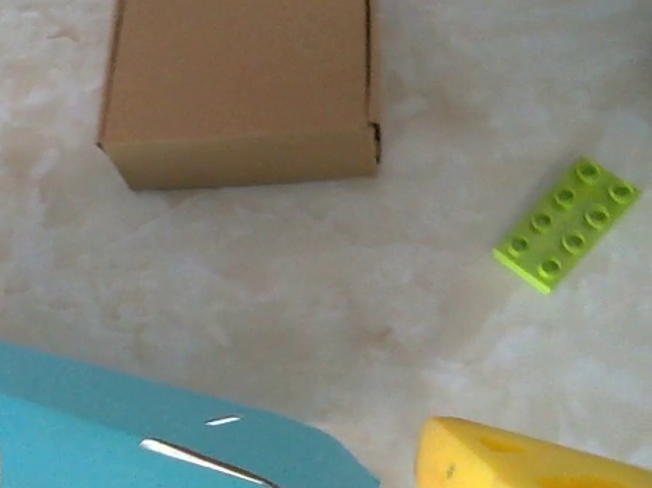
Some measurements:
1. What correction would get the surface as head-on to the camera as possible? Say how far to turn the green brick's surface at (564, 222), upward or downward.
Turn it downward by 20 deg
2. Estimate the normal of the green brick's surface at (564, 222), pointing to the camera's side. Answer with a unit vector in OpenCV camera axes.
x=-0.19, y=-0.31, z=-0.93
